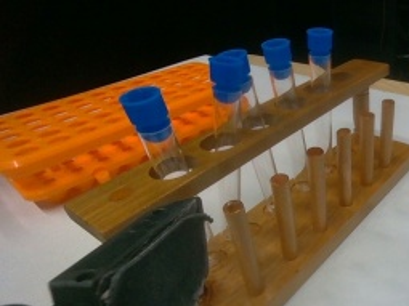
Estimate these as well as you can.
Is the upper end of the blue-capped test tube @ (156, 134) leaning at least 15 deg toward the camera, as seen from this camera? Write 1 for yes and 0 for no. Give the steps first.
Ends: upper (136, 88); lower (175, 177)
Axis, lower to upper (right, down, forward): [-0.21, -0.73, -0.66]
Result: 1
